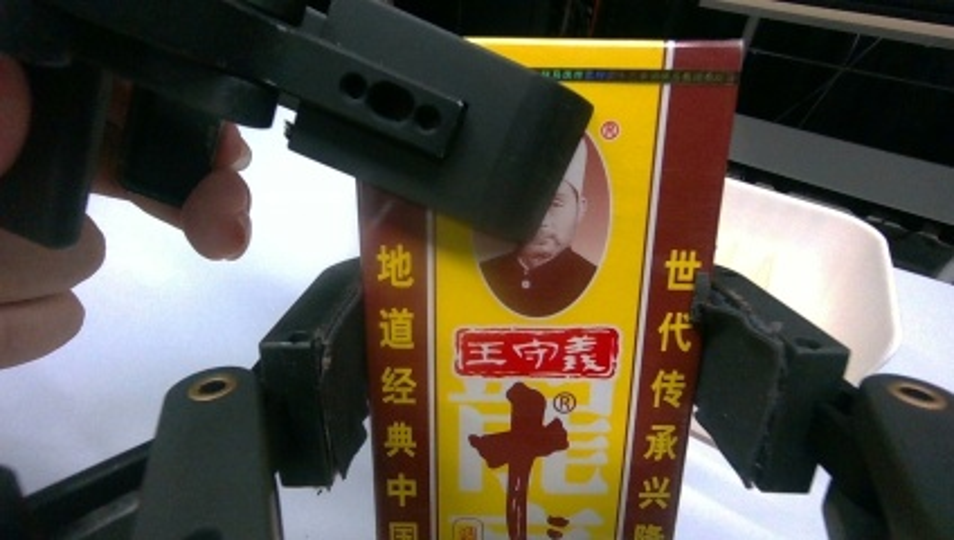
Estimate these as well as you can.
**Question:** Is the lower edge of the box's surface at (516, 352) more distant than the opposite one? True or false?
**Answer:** True

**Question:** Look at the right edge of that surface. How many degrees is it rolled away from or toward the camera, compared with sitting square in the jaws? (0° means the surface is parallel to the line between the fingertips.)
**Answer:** 3 degrees away

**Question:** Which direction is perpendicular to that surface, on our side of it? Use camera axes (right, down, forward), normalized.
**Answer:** x=0.05, y=0.22, z=-0.97

